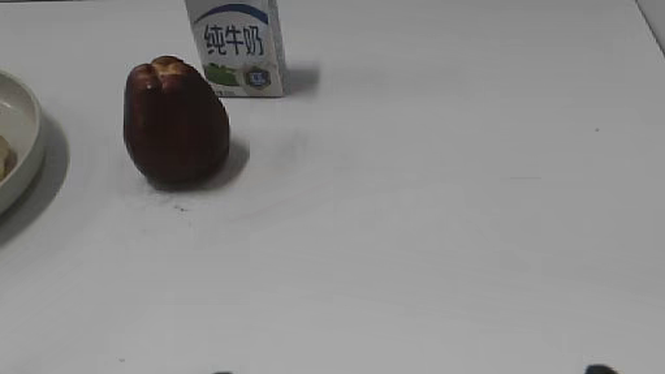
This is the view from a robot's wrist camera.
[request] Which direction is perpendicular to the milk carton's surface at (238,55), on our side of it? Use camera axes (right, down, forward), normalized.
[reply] (-0.22, 0.67, -0.71)
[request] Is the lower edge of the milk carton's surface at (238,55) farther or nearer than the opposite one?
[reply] Farther.
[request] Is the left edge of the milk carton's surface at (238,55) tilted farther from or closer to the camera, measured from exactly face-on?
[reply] Farther.
